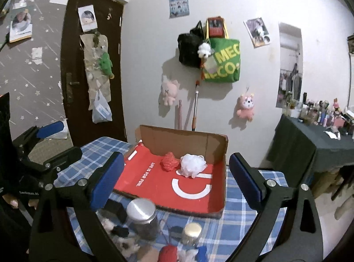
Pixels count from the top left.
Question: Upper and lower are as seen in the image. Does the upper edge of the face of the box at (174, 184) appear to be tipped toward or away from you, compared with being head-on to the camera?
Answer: away

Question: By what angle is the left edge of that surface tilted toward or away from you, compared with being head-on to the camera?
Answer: 1° toward

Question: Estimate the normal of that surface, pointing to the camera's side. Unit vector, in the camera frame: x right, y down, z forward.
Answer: x=0.02, y=-0.90, z=-0.44

